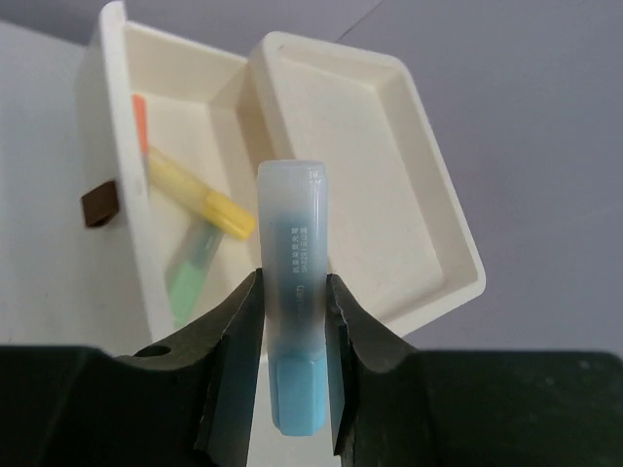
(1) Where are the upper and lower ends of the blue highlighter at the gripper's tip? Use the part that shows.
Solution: (293, 160) and (299, 435)
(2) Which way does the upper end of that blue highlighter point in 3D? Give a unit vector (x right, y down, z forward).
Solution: (-0.01, -0.96, -0.29)
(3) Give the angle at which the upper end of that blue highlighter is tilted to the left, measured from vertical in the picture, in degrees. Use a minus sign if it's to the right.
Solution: 1
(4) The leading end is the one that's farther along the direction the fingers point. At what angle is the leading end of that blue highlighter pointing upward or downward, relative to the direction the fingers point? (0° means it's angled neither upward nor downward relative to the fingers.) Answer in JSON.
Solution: {"direction": "up", "degrees": 57}
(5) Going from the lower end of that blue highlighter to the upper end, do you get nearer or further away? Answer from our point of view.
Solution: nearer
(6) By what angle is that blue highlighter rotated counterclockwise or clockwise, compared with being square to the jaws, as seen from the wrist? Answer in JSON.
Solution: {"direction": "CCW", "degrees": 1}
